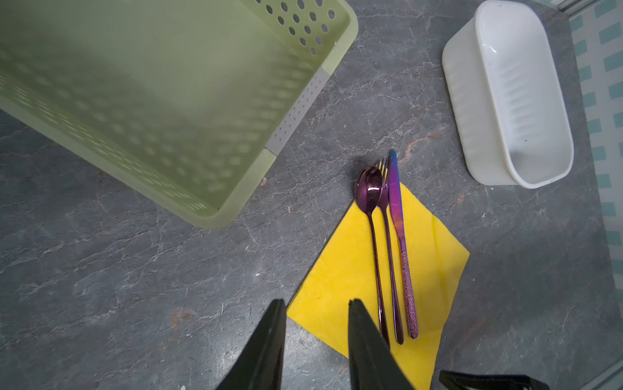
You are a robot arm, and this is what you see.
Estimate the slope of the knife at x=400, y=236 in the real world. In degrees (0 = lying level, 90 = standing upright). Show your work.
Ends: upper x=389, y=150; lower x=414, y=338
Axis, lower to upper (right, down, forward): [-0.12, -0.99, 0.05]
Up: [0.32, -0.07, -0.95]
Result: 1 degree
